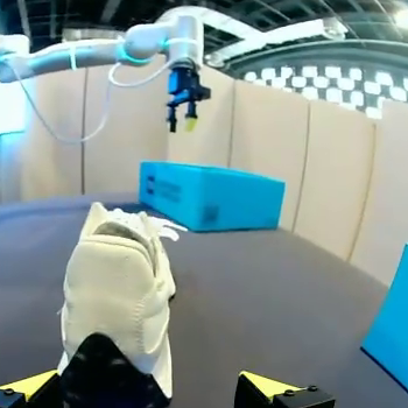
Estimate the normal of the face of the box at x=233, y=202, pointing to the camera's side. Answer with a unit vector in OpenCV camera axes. (0.56, 0.22, -0.79)
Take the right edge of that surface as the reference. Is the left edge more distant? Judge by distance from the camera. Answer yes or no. no
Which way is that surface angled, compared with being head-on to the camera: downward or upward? down
